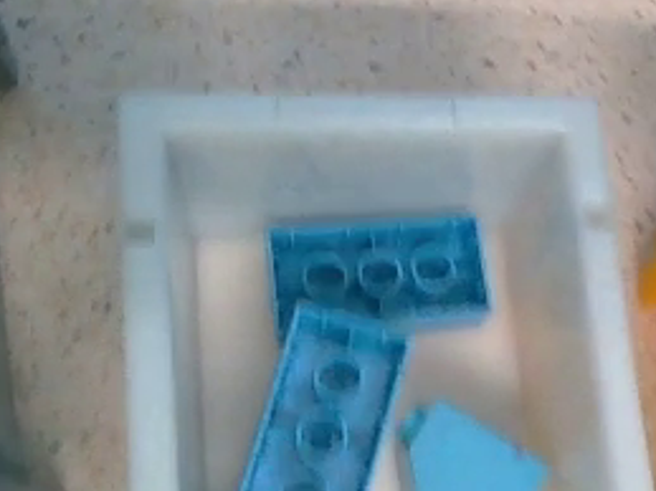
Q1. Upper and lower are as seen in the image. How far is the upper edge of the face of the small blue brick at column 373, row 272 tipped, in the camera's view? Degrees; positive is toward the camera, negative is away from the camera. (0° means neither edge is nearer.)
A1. -7

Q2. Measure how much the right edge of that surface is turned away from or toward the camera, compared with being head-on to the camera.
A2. Away by 5°

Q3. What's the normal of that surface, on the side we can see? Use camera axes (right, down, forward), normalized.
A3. [0.05, -0.14, -0.99]

